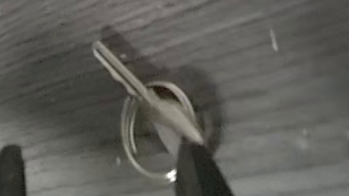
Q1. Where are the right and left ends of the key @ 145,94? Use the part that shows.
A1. 202,145 and 91,47

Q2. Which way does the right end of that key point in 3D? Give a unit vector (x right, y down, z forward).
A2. (0.74, 0.54, -0.41)

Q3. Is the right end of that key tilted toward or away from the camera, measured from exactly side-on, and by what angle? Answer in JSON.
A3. {"direction": "toward", "degrees": 27}

